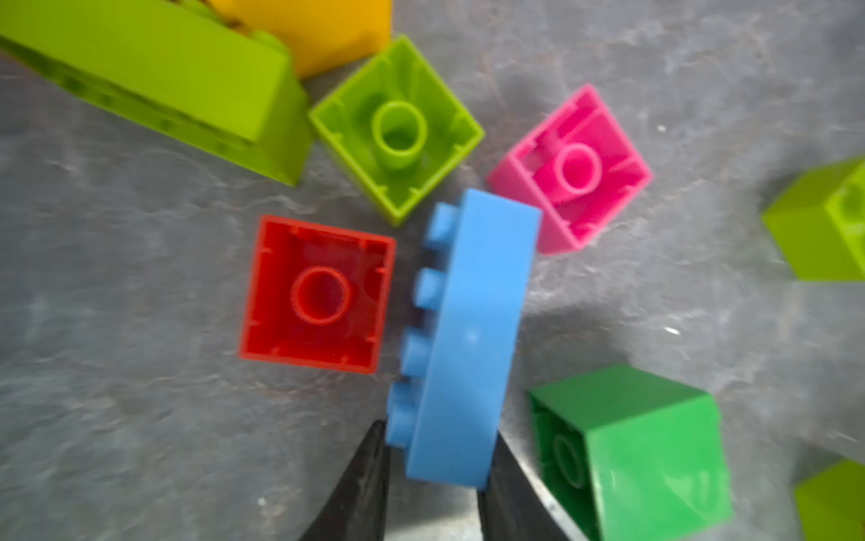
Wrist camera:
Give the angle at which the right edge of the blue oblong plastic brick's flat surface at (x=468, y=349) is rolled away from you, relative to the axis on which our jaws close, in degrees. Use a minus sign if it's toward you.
9
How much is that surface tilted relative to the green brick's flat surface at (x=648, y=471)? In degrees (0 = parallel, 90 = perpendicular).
3°
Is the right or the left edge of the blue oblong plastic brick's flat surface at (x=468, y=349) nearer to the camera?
left
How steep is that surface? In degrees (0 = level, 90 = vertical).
1°
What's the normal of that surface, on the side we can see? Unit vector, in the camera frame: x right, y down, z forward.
[0.16, -0.01, -0.99]
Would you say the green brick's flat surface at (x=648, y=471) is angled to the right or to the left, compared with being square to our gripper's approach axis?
right
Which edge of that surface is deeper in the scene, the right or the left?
right
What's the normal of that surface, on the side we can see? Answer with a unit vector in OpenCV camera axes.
[0.15, -0.05, -0.99]
